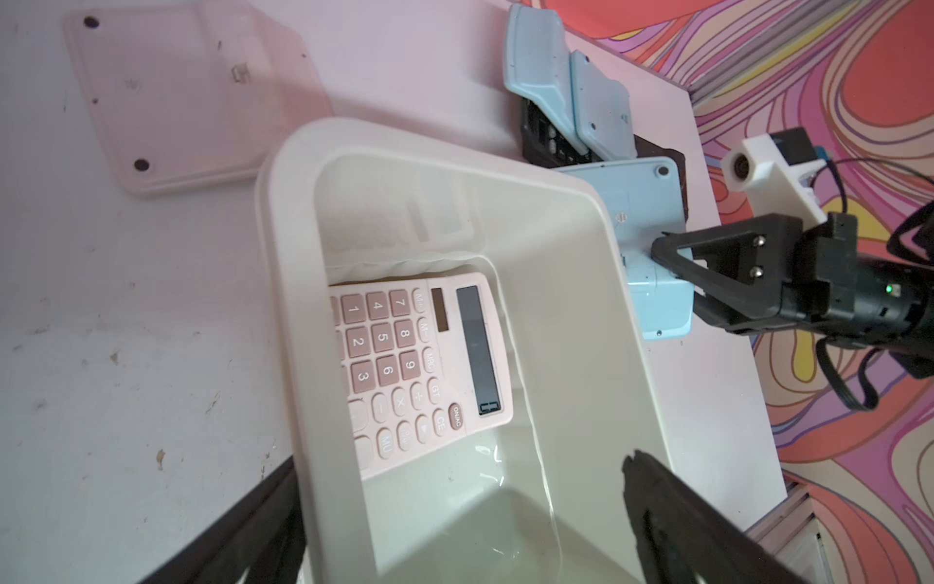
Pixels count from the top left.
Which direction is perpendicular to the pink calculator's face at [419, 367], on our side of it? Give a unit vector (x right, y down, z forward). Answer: x=0.58, y=-0.19, z=-0.79
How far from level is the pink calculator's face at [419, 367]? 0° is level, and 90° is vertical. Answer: 8°.
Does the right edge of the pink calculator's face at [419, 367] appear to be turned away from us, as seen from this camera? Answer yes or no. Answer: Yes.
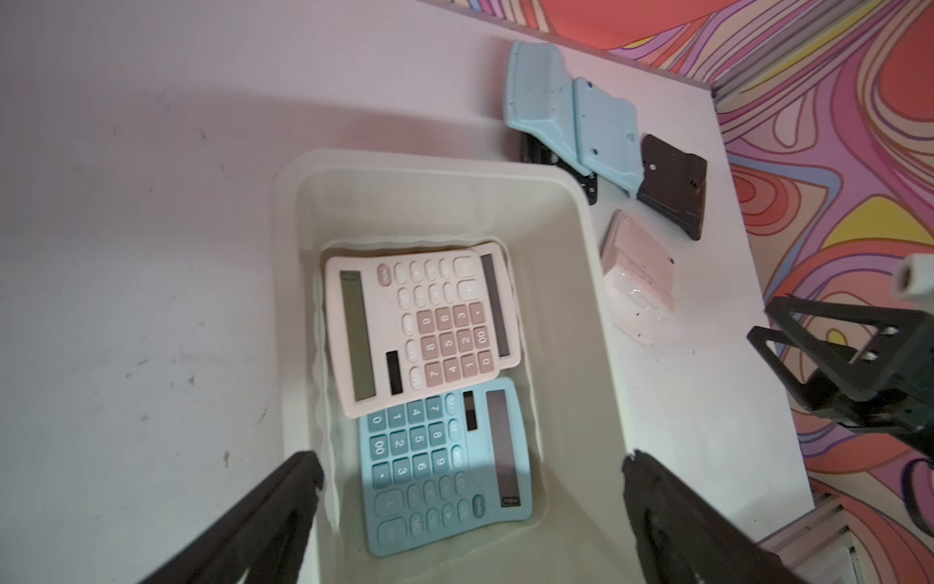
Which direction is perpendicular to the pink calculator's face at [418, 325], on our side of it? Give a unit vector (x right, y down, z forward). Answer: x=0.41, y=-0.19, z=-0.89
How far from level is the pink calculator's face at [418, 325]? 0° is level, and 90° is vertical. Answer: 3°.
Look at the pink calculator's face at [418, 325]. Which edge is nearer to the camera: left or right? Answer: Left.
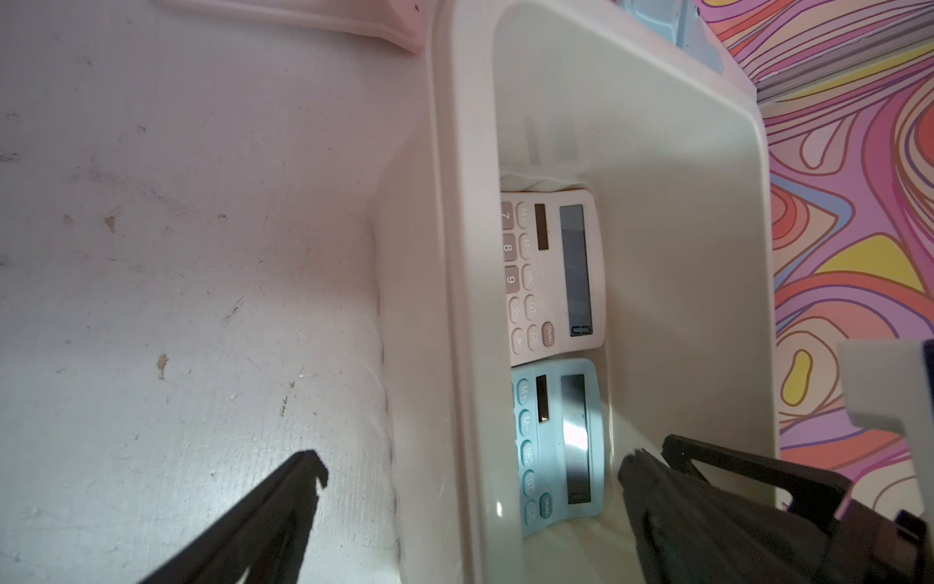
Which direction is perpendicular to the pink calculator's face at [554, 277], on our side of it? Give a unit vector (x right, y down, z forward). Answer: x=0.43, y=0.00, z=-0.90
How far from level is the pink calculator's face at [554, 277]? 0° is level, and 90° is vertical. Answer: 7°.
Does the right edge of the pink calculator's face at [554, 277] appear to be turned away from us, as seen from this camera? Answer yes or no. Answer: Yes.
